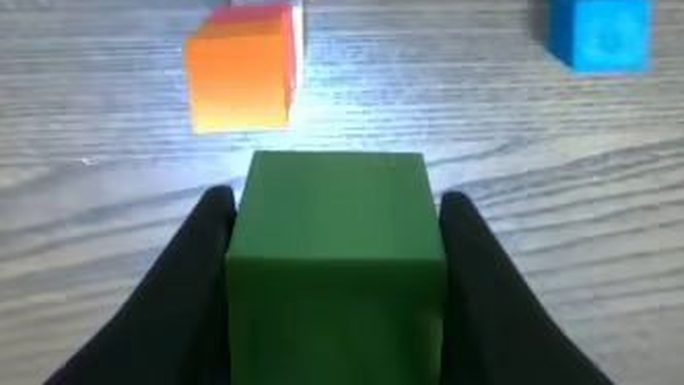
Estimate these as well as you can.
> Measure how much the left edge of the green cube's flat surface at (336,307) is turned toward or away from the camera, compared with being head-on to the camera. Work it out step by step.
Normal (right, down, forward): (0.03, 0.43, -0.90)
Result: Toward the camera by 1 degree
